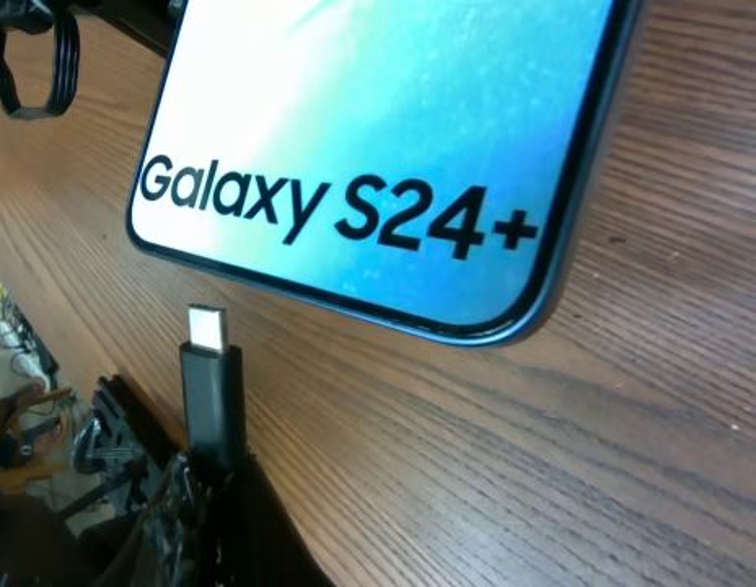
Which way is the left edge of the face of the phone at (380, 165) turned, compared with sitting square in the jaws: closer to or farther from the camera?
farther
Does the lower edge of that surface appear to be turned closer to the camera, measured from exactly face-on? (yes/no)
yes
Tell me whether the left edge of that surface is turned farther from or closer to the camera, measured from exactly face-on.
farther
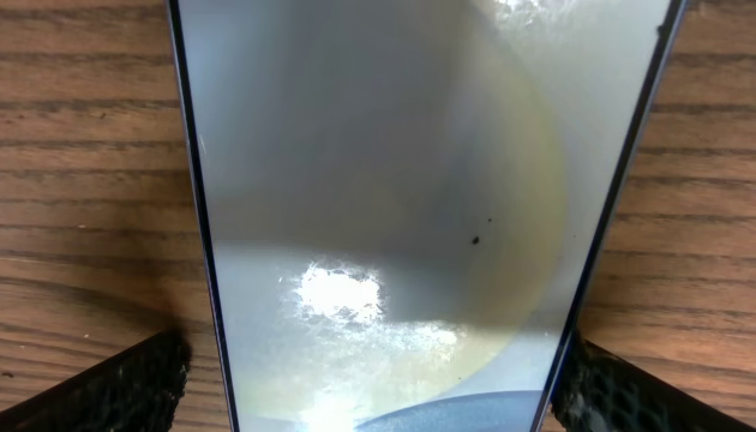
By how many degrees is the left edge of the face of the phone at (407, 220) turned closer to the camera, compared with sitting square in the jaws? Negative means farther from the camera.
-1
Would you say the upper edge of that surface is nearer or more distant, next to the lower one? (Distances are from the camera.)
nearer
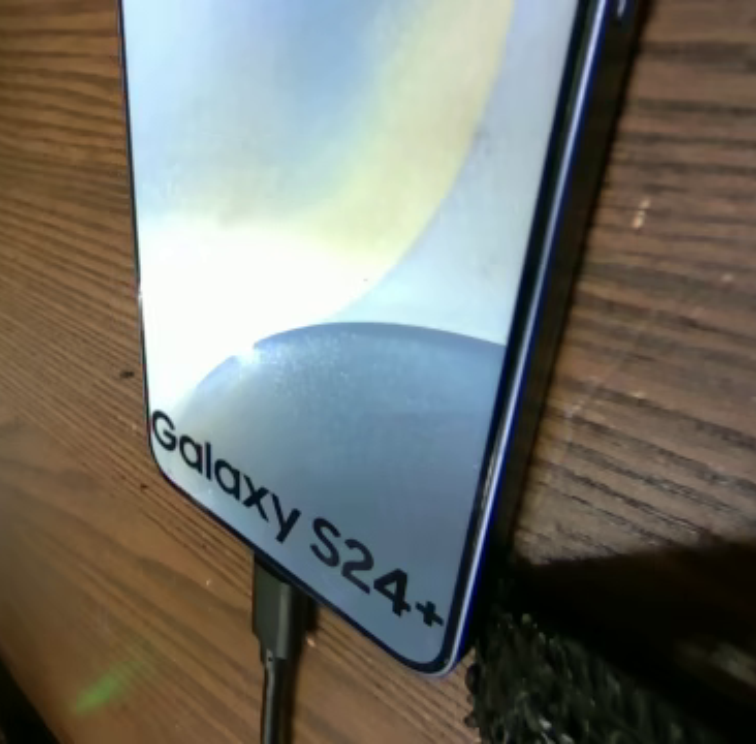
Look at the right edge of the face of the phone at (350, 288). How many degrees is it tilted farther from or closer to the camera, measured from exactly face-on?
39 degrees closer
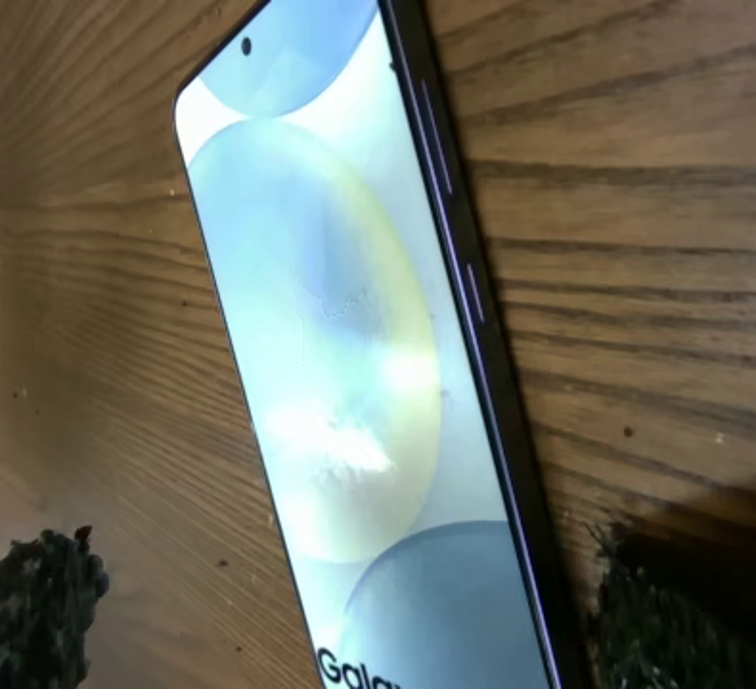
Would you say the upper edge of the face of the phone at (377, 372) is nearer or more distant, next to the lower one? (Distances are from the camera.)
nearer
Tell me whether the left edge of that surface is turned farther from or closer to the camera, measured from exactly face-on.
farther
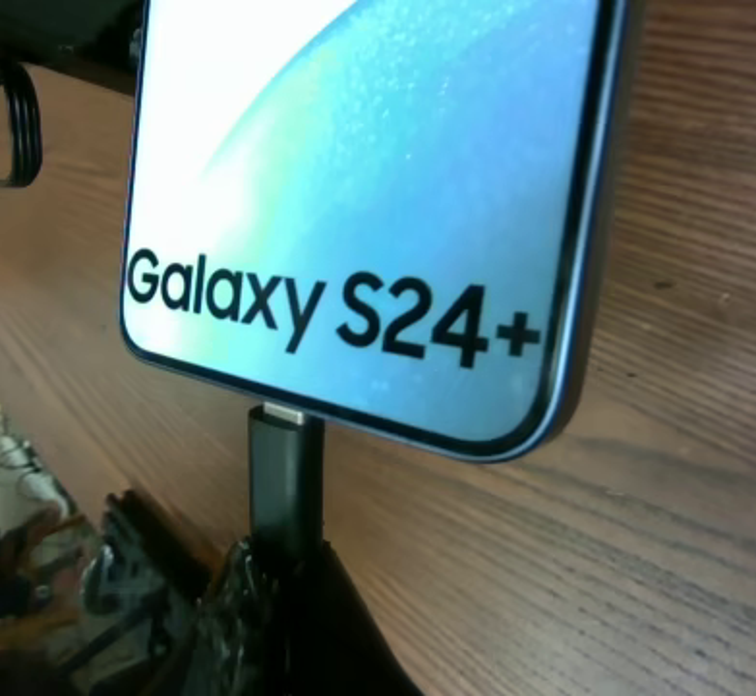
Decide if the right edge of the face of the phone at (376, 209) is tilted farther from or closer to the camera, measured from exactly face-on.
closer
